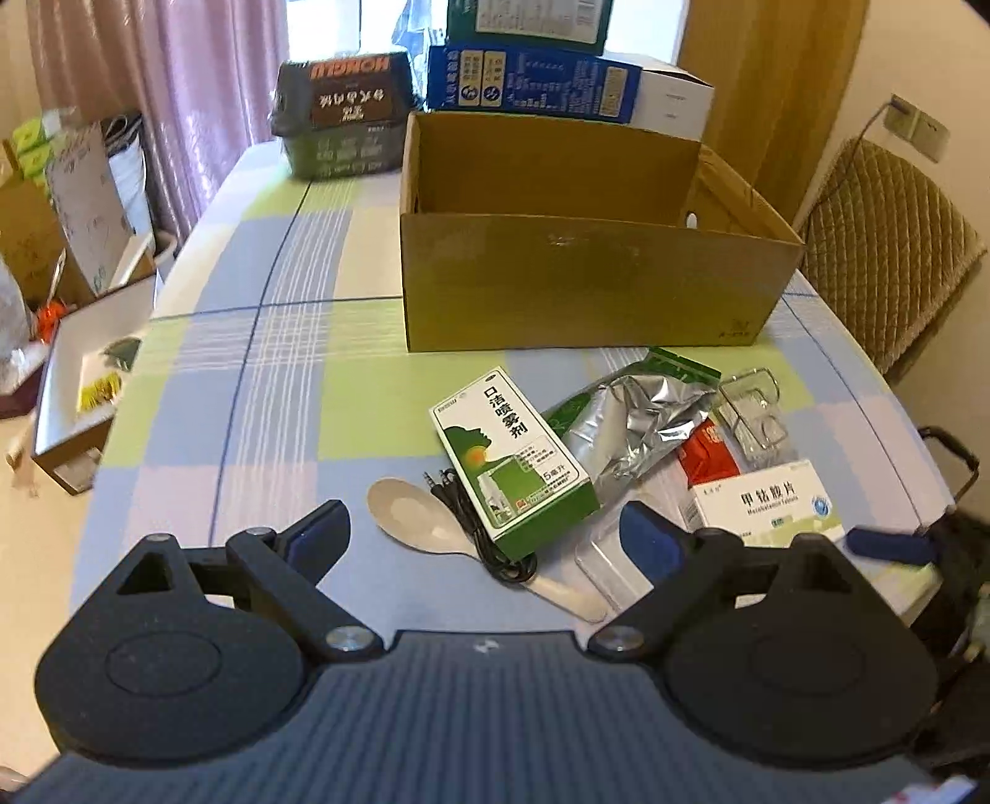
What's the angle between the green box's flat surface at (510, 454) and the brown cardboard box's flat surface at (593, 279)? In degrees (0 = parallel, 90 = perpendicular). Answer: 86°
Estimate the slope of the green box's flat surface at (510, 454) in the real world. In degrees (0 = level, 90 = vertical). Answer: 21°
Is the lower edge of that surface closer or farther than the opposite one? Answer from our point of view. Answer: Closer
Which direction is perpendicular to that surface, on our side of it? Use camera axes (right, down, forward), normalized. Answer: x=-0.27, y=-0.60, z=-0.76
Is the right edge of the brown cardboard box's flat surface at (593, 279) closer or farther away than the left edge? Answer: Farther away
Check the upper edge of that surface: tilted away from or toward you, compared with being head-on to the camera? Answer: Toward
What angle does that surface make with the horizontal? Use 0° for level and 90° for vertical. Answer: 89°
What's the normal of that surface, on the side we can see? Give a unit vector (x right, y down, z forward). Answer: x=0.13, y=0.80, z=-0.58
